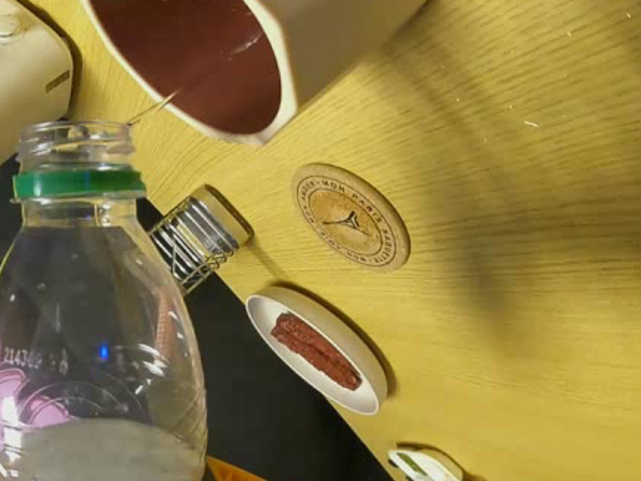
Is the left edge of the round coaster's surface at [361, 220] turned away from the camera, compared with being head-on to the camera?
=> yes
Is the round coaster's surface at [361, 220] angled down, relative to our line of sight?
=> yes
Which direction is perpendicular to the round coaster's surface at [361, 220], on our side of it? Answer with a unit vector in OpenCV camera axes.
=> x=-0.63, y=0.65, z=-0.42
